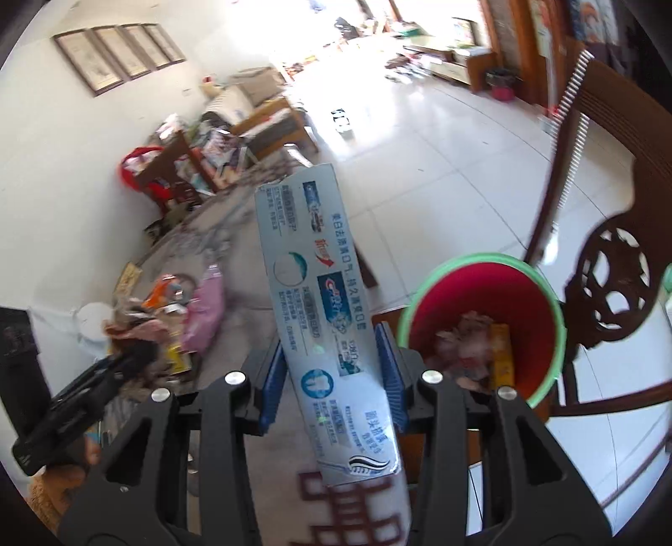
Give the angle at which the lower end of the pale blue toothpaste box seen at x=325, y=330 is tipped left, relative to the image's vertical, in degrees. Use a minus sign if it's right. -13
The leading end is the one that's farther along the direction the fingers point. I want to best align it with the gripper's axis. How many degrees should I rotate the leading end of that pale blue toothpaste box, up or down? turn it down by 68°
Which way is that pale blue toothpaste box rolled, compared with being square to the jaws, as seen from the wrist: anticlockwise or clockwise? anticlockwise
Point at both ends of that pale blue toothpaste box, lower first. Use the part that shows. x=363, y=485 and x=292, y=170
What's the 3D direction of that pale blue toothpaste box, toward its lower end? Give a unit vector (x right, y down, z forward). x=0.21, y=0.97, z=-0.08
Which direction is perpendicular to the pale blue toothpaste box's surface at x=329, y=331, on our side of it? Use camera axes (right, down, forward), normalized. x=0.01, y=-0.08, z=-1.00
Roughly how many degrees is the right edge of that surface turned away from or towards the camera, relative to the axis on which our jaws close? 0°
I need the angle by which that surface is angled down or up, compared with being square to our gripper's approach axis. up by 22°
